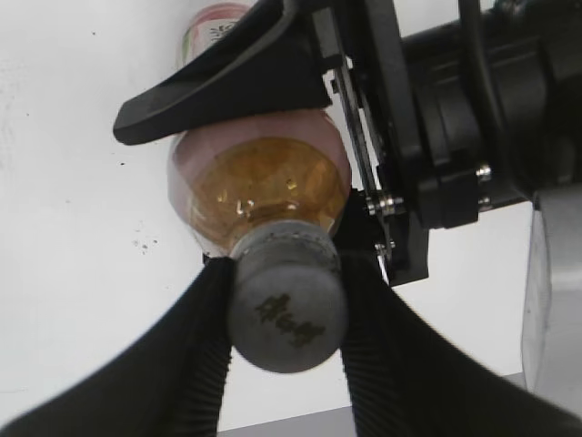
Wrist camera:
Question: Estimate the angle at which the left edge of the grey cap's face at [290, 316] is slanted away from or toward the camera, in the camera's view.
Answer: Toward by 2 degrees.

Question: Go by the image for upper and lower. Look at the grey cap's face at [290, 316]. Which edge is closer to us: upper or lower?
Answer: Upper.

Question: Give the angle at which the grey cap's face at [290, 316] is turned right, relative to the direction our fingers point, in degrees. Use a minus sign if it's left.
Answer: 0

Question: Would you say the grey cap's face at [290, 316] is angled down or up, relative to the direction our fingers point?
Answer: Up.

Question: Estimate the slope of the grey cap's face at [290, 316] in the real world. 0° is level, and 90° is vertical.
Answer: 24 degrees.

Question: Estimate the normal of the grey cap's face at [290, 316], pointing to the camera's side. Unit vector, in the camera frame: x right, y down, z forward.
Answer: (0.03, 0.22, -0.97)

